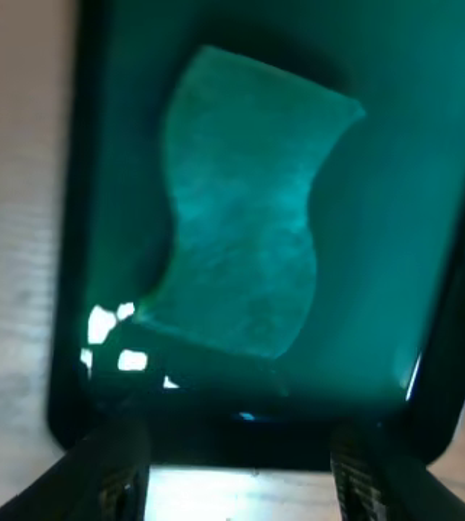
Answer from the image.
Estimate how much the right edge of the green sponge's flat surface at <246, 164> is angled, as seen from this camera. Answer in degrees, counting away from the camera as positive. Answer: 7
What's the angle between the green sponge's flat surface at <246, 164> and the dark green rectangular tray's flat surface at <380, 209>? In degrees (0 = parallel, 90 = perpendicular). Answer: 2°.
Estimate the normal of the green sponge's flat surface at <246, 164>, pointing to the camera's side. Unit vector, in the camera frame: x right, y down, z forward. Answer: x=0.10, y=0.27, z=-0.96
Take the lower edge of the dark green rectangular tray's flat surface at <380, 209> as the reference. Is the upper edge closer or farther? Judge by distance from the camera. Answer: Closer.
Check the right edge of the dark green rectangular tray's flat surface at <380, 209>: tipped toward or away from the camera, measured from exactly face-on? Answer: Away.
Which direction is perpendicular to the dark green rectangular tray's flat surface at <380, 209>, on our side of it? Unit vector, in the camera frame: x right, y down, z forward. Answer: x=0.14, y=0.27, z=-0.95
